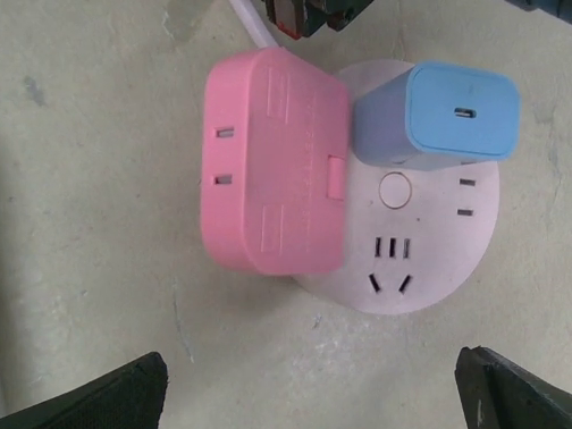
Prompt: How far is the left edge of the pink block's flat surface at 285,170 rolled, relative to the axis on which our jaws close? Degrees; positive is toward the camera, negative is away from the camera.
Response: 49

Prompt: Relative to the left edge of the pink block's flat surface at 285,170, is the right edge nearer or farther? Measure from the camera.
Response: farther

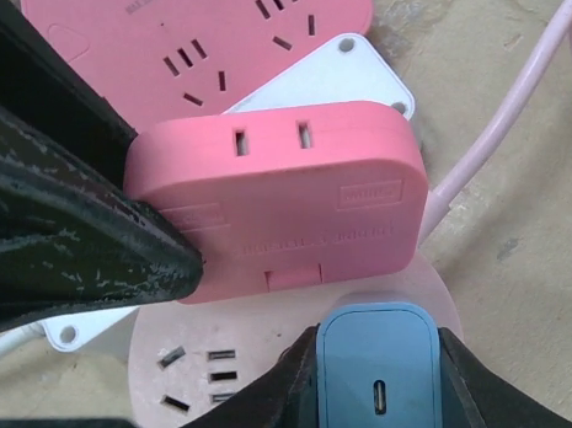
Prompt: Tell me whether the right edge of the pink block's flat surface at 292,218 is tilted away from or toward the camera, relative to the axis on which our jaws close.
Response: away from the camera

